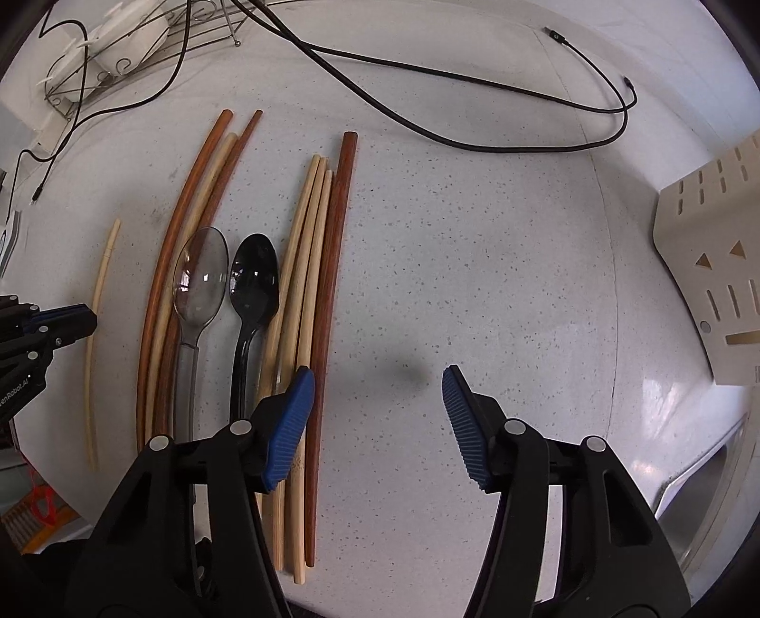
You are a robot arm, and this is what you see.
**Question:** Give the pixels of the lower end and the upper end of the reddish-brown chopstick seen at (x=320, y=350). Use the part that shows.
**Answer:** (x=310, y=566) and (x=352, y=131)

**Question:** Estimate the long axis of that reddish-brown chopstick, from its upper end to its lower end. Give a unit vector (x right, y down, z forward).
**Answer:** [-0.09, 0.99, -0.10]

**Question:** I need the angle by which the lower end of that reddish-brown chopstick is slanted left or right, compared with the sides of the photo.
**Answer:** 5 degrees left

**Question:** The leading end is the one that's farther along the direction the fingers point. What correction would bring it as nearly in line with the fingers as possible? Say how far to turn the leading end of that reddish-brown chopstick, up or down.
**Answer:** turn it 67 degrees down

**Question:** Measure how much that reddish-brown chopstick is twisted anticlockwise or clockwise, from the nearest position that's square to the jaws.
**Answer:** 6 degrees clockwise

